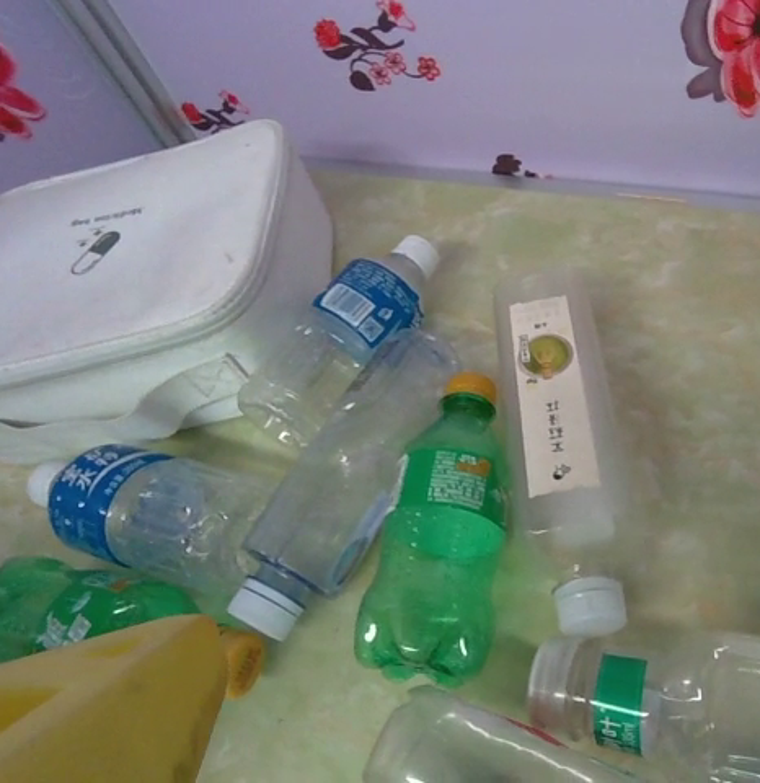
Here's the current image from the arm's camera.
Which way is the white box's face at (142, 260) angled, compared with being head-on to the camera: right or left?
Left
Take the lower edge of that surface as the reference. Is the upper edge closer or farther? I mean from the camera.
Farther
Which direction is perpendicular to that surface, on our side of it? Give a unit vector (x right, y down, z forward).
(-0.37, -0.58, -0.72)
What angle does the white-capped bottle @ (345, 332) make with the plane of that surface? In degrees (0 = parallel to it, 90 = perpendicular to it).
0 degrees
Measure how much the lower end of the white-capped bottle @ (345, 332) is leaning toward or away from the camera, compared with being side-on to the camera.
Toward by 21 degrees
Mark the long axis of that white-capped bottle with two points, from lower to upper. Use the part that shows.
(262, 429) and (425, 239)
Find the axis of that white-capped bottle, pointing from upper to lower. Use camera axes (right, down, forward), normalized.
(-0.58, 0.76, -0.31)
